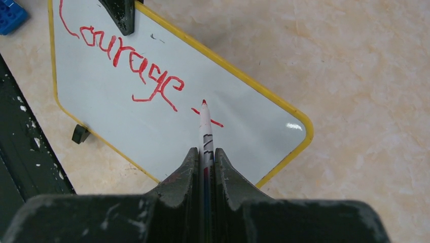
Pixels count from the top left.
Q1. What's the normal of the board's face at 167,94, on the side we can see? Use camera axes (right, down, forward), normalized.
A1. x=-0.41, y=0.48, z=-0.78

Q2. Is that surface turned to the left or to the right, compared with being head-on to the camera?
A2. to the left

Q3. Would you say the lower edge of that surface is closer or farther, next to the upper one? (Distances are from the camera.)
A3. farther

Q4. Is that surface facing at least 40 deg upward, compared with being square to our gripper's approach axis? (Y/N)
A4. N

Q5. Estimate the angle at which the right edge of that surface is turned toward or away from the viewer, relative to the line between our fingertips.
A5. 24 deg toward the viewer

